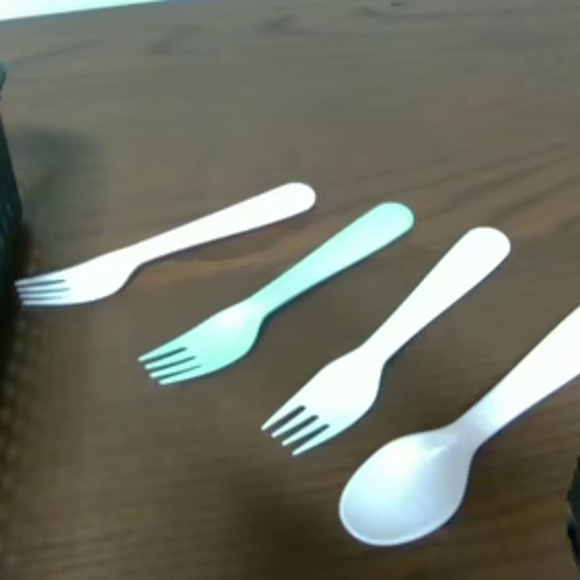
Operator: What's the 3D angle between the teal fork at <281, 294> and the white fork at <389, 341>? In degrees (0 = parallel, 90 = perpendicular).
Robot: 6°
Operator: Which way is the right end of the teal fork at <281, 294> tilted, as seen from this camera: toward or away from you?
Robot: Away
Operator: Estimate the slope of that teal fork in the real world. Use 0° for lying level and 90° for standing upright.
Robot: 0°
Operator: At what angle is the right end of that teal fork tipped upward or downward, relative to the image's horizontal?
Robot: Up by 35°
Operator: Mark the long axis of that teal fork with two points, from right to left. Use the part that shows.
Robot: <406, 205> and <155, 382>
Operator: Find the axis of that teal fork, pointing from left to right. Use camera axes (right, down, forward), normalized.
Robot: [0.73, -0.52, 0.45]
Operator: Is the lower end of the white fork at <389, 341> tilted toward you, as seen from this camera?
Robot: Yes
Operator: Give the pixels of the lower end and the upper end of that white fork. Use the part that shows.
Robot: <283, 451> and <495, 230>
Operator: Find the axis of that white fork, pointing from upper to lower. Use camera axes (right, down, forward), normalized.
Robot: [-0.66, 0.57, -0.50]
